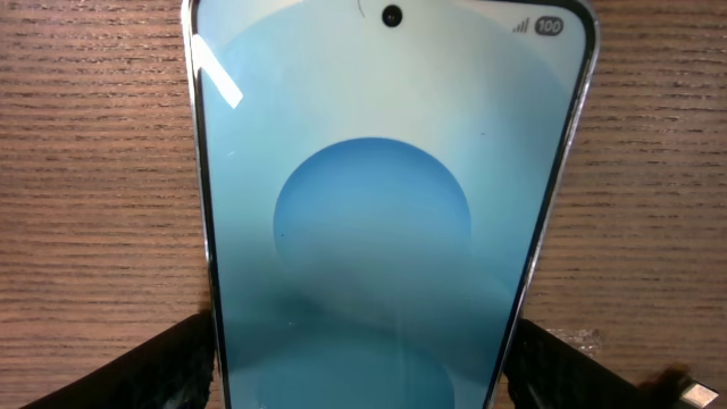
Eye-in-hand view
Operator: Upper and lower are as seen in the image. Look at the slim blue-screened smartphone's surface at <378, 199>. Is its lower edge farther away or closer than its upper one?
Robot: Farther away
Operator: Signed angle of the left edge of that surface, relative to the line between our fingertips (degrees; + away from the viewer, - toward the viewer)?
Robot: -2
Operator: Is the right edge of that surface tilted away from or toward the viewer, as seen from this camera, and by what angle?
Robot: Away from the viewer by 4°
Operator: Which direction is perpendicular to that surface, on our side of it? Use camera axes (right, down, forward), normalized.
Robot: [0.03, 0.36, -0.93]
